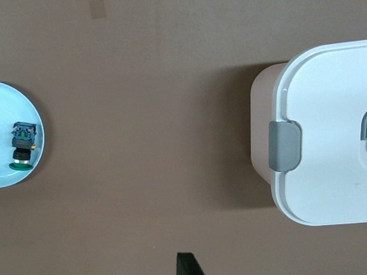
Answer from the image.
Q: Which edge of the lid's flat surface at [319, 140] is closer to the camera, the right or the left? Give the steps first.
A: Normal (right, down, forward): [0.23, 0.20, -0.95]
Result: The left edge.
